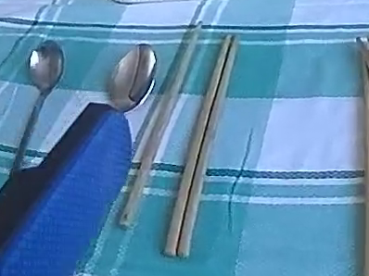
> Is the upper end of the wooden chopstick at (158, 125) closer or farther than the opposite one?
farther
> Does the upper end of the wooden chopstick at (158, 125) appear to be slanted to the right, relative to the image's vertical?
yes
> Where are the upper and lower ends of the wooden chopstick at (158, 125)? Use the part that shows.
(196, 23) and (123, 227)
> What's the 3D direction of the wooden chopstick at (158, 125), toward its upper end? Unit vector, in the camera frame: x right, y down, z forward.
(0.23, -0.71, 0.67)
